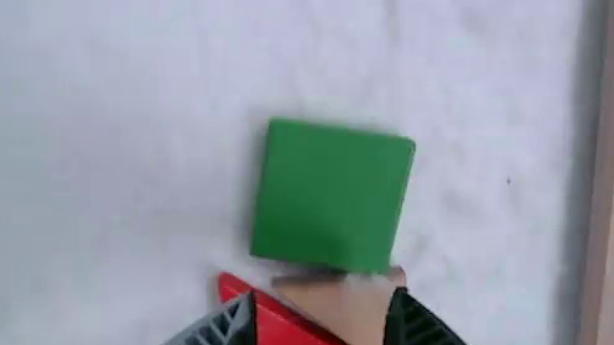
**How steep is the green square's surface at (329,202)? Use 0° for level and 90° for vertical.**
1°

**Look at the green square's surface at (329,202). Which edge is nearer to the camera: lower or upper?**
The upper edge

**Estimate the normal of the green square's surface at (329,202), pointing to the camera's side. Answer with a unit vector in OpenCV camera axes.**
x=0.01, y=0.20, z=-0.98

